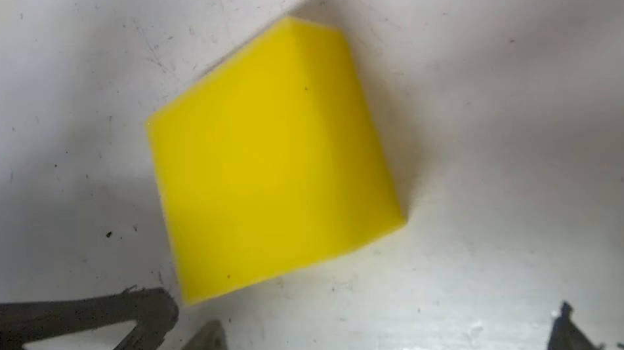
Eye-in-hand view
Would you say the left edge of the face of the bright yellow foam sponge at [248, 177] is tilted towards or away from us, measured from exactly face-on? Away from us
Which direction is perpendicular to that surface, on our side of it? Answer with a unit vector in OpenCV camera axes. (-0.66, 0.12, -0.74)
